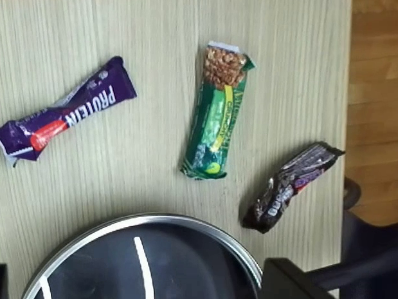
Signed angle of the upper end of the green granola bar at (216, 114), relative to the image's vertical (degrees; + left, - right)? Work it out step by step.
Ends: upper (231, 43); lower (201, 180)
Result: -12
